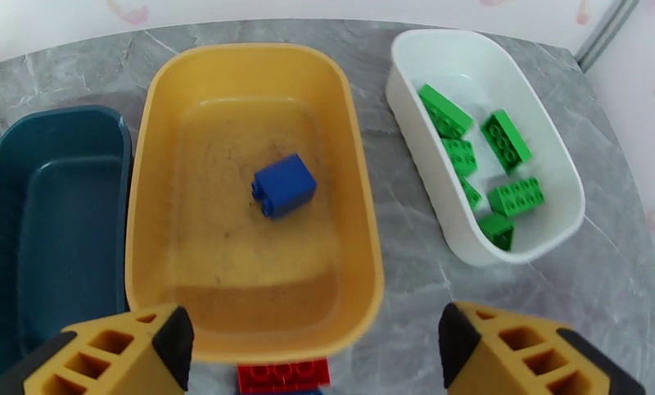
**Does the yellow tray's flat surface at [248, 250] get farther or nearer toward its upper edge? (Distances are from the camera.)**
Farther.

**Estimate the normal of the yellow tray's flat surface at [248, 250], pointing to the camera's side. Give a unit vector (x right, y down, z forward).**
(0.15, -0.37, -0.92)

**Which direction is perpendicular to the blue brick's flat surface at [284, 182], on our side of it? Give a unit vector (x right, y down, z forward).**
(0.17, -0.35, -0.92)

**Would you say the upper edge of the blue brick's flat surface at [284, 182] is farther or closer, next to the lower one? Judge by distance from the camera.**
Farther.

